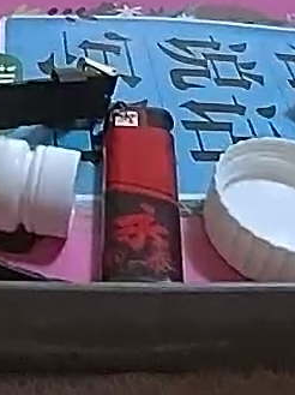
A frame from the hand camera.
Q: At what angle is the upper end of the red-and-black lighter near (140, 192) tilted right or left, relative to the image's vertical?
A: 2° left
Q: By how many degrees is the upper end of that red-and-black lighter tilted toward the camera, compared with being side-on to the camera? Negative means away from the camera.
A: -47
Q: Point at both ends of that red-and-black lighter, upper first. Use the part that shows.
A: (136, 103) and (144, 282)
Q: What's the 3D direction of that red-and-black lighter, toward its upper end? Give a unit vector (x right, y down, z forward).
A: (-0.03, -0.70, 0.72)
